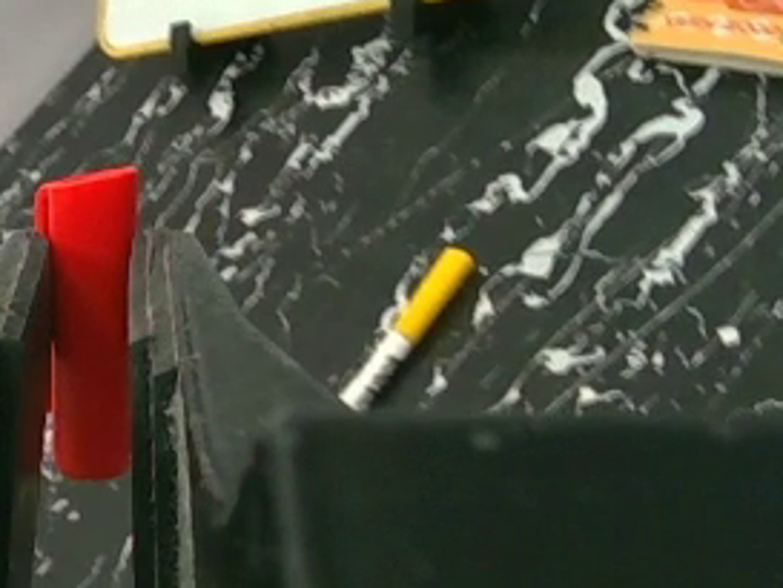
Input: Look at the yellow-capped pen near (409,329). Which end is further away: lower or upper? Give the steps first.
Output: Ends: lower (350,407); upper (467,250)
Axis, upper to lower (right, down, forward): x=-0.59, y=0.78, z=-0.23
Result: upper
